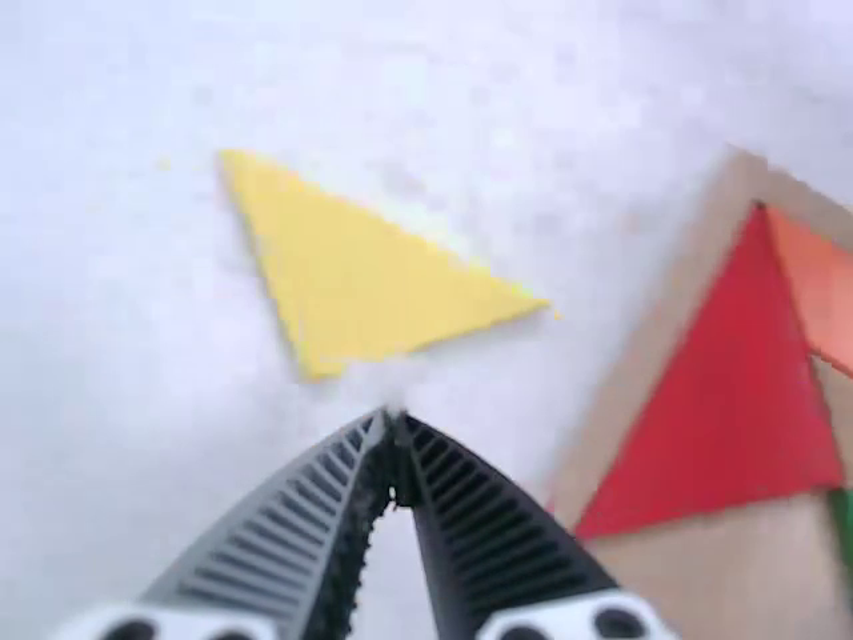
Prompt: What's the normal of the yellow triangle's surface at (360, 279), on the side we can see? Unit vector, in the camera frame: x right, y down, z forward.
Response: x=-0.09, y=-0.01, z=-1.00

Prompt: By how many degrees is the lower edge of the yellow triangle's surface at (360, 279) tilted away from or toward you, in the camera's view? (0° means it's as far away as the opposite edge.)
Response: Toward me by 4°

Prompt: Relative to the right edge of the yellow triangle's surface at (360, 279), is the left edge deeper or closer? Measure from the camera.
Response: Deeper

